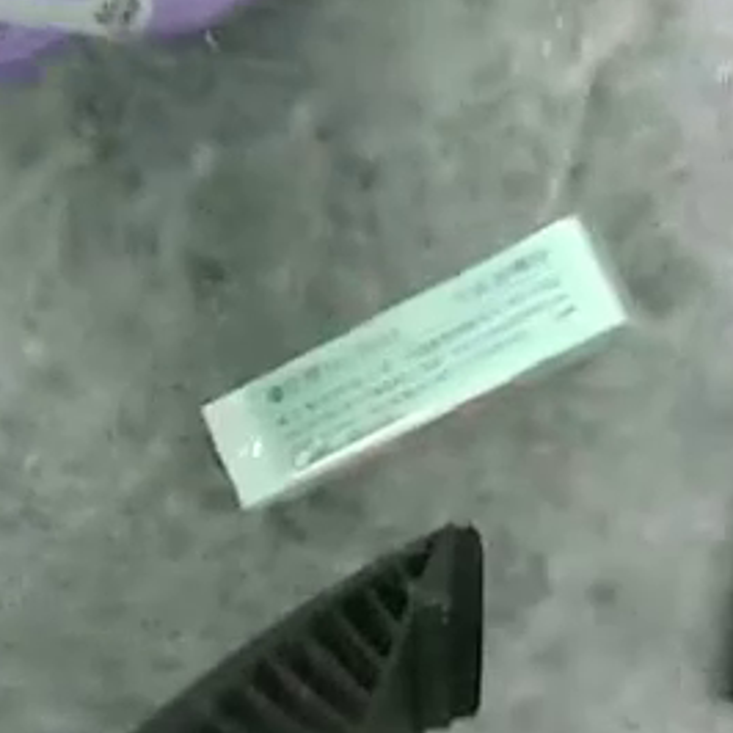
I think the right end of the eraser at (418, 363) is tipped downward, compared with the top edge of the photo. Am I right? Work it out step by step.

Ends: right (608, 264); left (220, 466)
Result: No.

